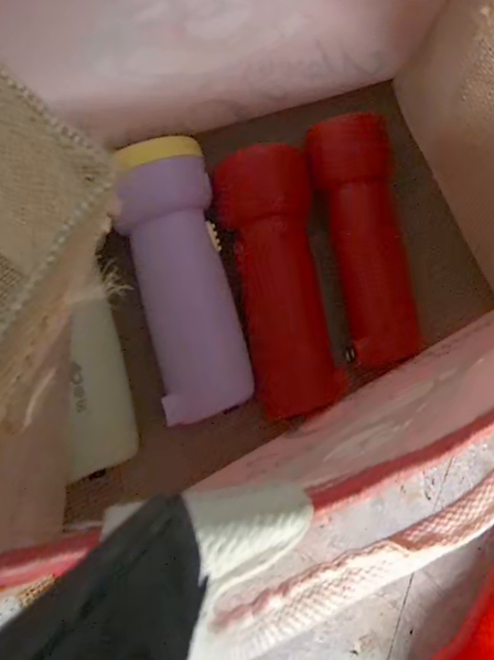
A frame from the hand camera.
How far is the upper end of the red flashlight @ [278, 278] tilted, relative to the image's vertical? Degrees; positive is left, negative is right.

9

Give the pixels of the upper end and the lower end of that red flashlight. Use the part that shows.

[256, 145] and [300, 416]

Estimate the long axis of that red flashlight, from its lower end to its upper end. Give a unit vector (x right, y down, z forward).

(-0.21, -0.98, -0.01)

